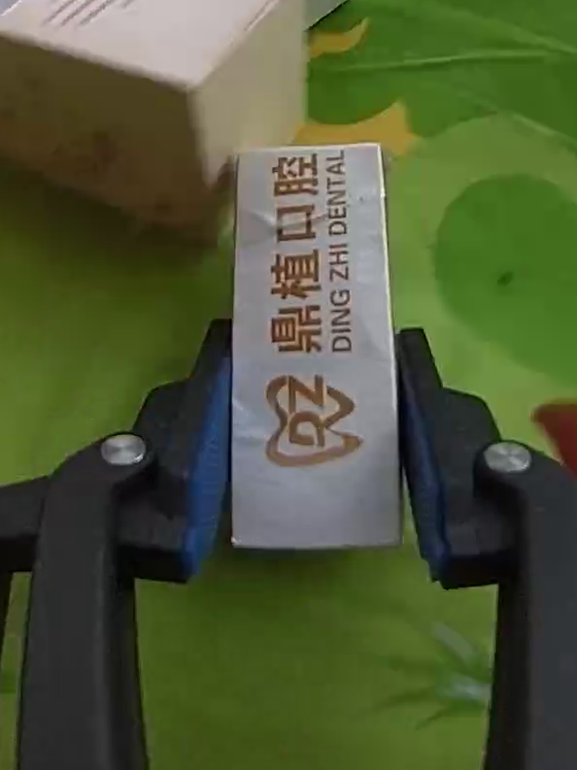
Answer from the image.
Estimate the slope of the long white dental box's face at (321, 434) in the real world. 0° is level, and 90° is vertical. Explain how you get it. Normal (right, down, forward): (-0.08, -0.30, -0.95)
Up: (0.00, -0.32, -0.95)
Result: 5 deg
